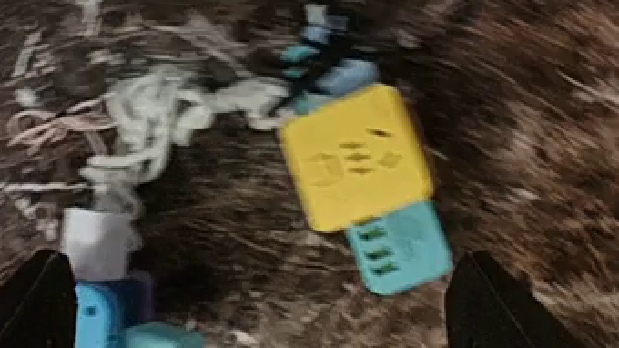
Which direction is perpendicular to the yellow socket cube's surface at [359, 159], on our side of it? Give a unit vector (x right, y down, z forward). [-0.26, 0.02, -0.96]
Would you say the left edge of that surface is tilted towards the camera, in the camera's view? no
